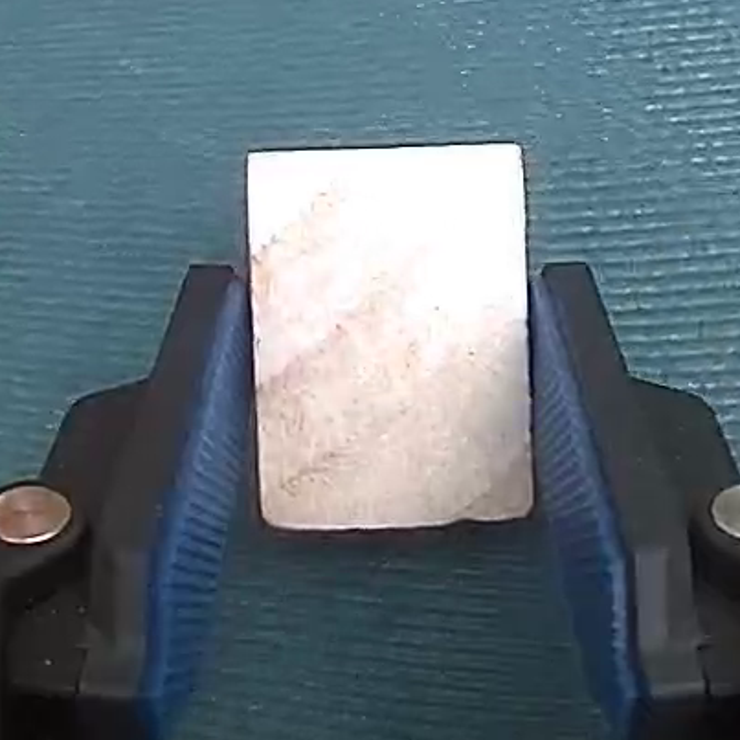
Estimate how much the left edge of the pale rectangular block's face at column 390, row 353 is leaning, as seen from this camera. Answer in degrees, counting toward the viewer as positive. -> -1
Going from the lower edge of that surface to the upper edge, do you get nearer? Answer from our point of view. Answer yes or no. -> yes
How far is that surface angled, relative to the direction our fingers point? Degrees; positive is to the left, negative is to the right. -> 2
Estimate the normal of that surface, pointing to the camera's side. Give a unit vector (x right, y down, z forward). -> x=-0.03, y=0.23, z=-0.97
